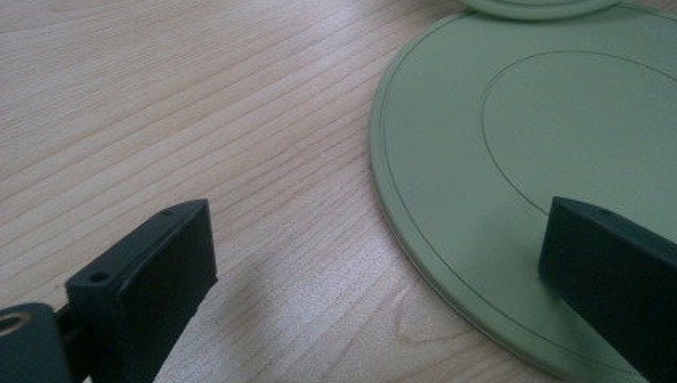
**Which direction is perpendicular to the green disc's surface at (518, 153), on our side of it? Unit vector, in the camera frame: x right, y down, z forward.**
[-0.03, -0.47, -0.88]

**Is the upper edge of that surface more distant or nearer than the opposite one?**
more distant

